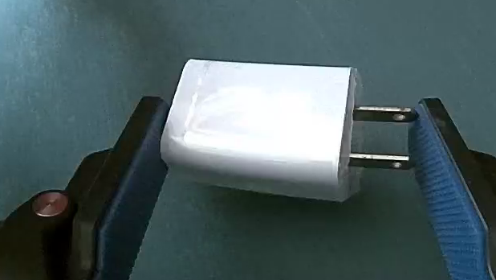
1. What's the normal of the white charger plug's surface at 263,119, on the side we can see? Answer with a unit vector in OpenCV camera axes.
x=-0.22, y=-0.38, z=-0.90
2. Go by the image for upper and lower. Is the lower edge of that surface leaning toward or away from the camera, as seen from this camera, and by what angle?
25° toward the camera
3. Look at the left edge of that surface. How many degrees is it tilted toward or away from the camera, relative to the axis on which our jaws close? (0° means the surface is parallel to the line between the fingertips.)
10° away from the camera
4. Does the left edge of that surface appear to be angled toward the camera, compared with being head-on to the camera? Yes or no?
no
